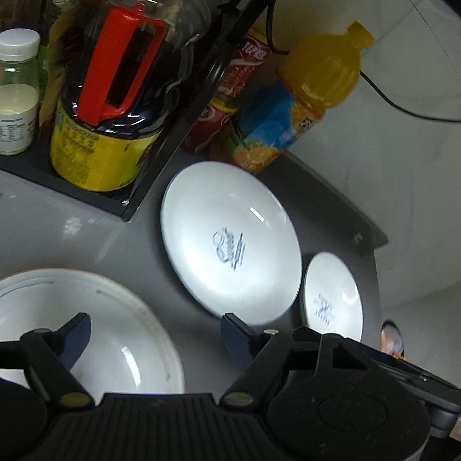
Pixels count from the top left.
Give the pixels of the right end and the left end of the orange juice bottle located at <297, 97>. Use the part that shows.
<366, 30> and <225, 168>

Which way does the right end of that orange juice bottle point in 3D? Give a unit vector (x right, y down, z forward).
x=0.63, y=-0.46, z=-0.63

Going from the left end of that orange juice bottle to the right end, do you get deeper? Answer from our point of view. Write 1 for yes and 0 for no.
0

